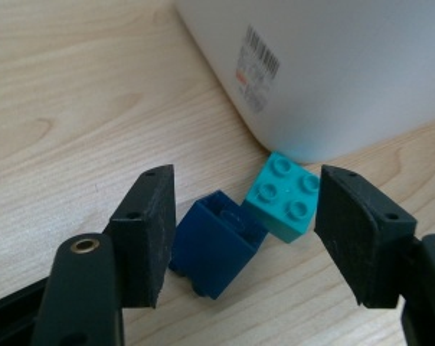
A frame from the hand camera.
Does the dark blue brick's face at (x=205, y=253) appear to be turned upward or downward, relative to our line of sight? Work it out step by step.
Normal (right, down, forward): (-0.28, 0.14, -0.95)
Result: Down.
